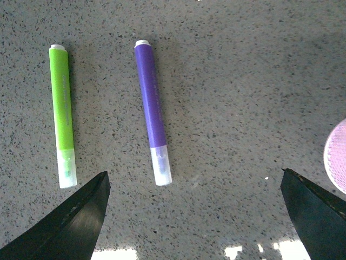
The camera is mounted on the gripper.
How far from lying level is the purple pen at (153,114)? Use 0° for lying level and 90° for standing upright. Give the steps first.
Ends: lower (163,185); upper (142,40)
Axis, upper to lower (right, down, forward): [0.14, 0.99, 0.00]
Up: [-0.04, -0.04, -1.00]
Result: 2°
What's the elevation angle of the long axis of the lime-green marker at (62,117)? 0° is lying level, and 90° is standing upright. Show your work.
Ends: upper (57,44); lower (68,187)
Axis, lower to upper (right, down, forward): [-0.06, -1.00, -0.02]
Up: [-0.04, -0.04, -1.00]
Result: 3°
